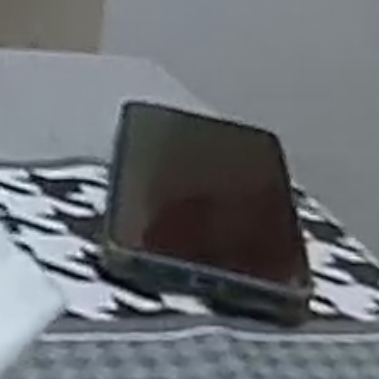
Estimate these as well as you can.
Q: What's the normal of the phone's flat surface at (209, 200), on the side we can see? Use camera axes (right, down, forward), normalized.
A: (0.19, -0.90, -0.38)
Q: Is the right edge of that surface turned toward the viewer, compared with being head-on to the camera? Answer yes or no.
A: No
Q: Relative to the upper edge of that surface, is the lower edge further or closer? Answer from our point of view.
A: Closer
